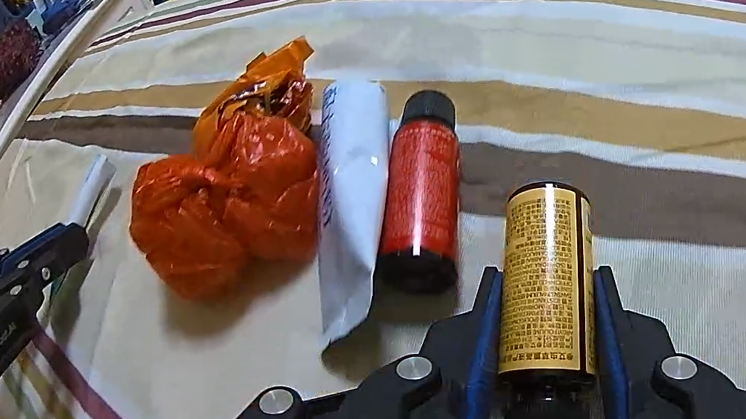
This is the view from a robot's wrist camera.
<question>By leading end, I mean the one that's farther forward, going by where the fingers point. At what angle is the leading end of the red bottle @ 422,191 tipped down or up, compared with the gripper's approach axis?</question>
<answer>34° up.</answer>
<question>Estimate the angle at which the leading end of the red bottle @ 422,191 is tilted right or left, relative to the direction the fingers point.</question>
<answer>9° left.</answer>
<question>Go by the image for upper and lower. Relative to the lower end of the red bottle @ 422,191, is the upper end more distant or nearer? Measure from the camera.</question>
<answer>More distant.</answer>
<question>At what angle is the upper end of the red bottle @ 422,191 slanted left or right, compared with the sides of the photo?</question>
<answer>4° right.</answer>
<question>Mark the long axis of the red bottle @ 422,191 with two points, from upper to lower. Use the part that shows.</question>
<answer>431,89 and 418,294</answer>
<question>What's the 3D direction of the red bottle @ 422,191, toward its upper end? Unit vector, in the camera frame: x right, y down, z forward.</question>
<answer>(0.11, -0.80, 0.58)</answer>
